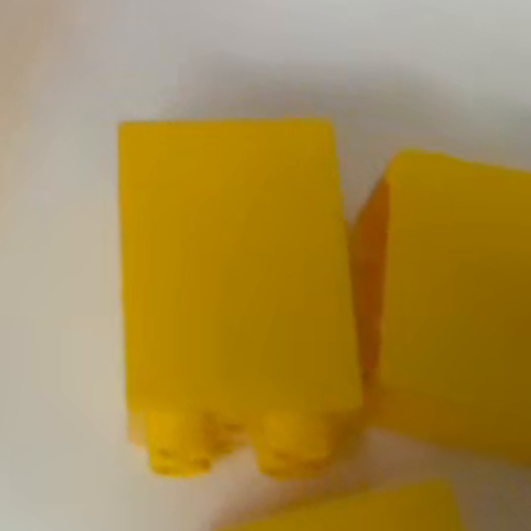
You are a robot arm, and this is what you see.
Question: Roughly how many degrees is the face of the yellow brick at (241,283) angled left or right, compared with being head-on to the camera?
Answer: right by 5°

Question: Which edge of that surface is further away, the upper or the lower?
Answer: upper

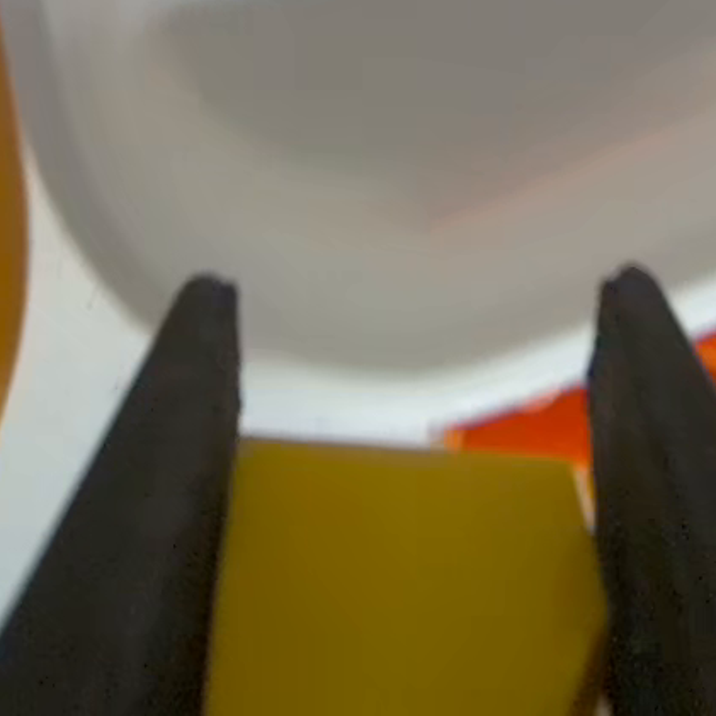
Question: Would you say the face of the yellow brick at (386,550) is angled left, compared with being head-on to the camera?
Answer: no

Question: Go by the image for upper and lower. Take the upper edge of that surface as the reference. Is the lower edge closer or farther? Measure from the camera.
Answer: closer

